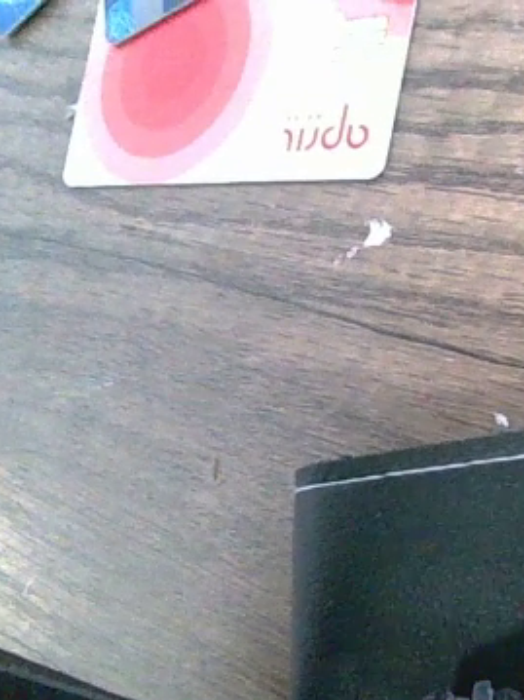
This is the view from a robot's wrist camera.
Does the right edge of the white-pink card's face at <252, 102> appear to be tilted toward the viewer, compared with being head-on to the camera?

Yes

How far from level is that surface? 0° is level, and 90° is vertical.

0°

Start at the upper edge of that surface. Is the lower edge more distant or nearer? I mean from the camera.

Nearer

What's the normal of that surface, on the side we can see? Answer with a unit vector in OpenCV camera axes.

(-0.62, -0.24, -0.75)

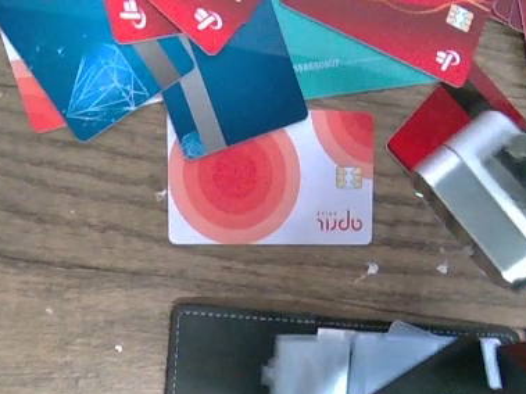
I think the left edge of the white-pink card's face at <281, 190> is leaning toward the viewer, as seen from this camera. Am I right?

Yes

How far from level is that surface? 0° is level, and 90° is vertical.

0°

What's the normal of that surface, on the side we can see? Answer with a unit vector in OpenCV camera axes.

(0.28, -0.15, -0.95)

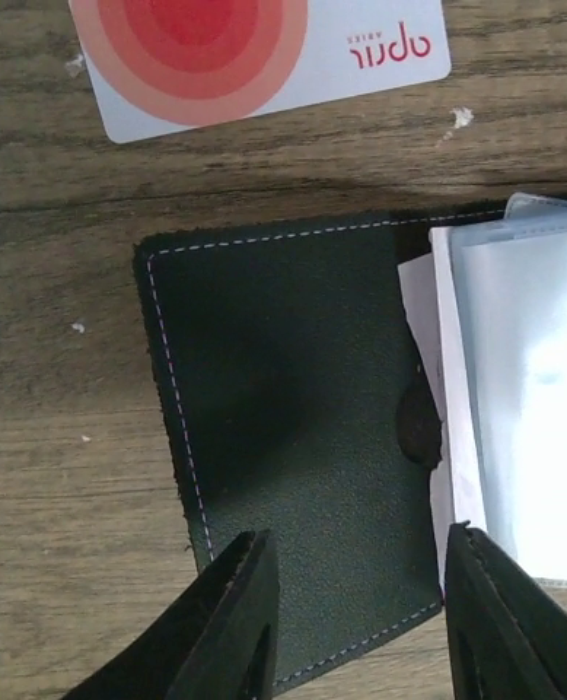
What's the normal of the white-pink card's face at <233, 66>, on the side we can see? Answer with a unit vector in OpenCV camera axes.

(-0.02, 0.19, -0.98)

